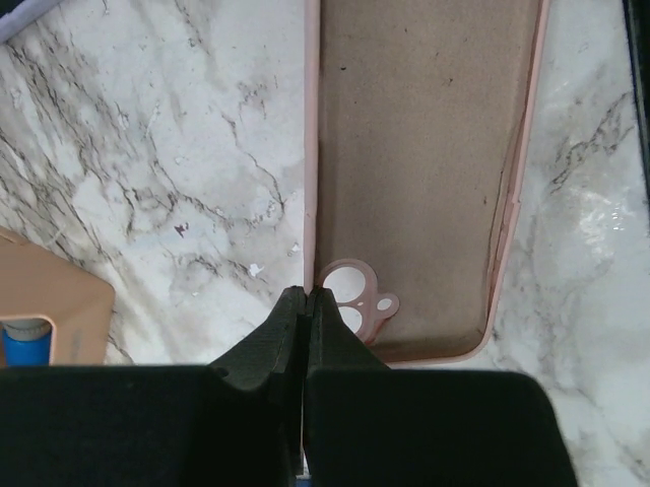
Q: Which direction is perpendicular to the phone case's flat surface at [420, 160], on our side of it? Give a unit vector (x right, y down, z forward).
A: x=0.08, y=0.26, z=-0.96
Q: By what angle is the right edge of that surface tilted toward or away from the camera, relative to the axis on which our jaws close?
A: Away by 5°.
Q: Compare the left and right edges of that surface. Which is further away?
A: Right.
